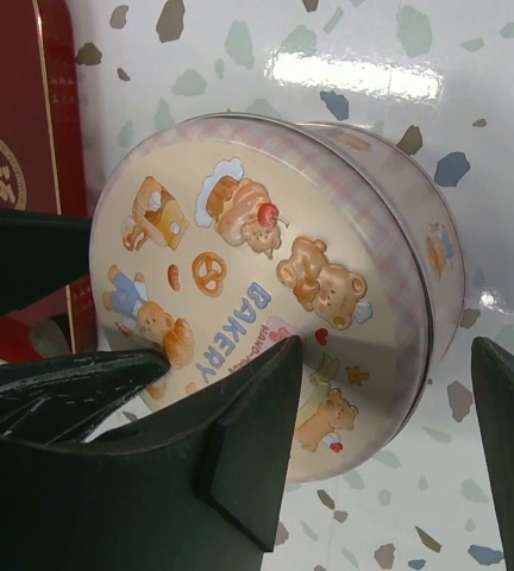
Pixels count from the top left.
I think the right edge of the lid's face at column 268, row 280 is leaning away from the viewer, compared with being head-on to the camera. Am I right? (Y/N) N
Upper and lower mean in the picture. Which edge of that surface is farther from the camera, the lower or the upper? the lower edge
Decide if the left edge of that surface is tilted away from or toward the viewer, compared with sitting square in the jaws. away from the viewer
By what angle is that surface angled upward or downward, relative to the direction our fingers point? upward by 31°
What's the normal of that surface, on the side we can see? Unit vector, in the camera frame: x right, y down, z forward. x=-0.57, y=0.30, z=-0.77
